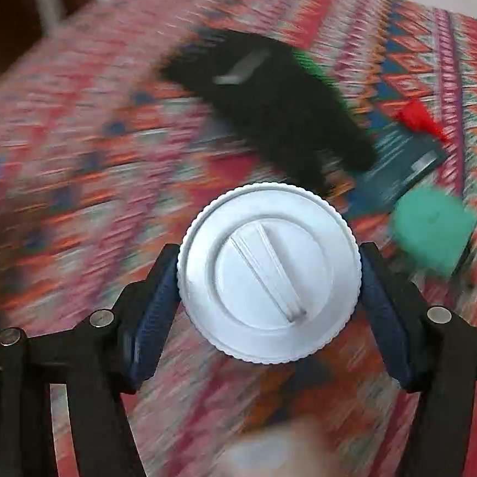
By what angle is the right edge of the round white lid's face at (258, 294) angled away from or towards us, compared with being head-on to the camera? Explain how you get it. Normal (right, down, forward): x=-0.11, y=-0.09, z=-0.99
Result: towards by 3°
